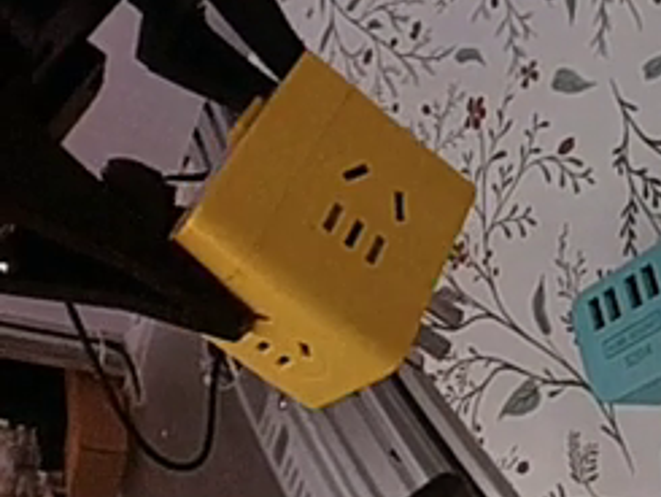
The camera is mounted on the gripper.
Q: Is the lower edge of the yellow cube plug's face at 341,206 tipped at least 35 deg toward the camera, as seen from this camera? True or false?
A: false
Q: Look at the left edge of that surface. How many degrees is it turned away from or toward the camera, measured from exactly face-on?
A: toward by 24 deg
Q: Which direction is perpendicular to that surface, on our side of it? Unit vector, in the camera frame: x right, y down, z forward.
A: [0.37, -0.30, -0.88]
